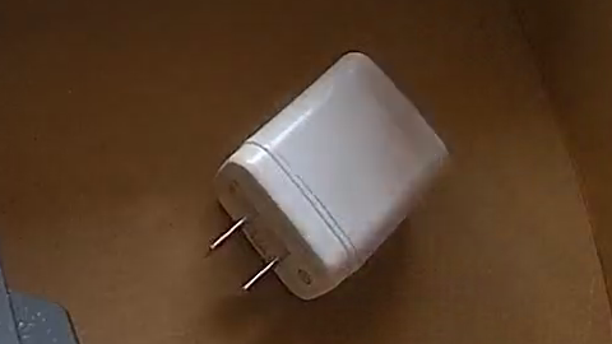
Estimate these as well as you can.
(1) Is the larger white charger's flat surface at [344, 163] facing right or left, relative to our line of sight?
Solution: Right
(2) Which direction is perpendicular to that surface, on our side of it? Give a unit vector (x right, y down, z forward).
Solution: [0.38, -0.33, -0.86]
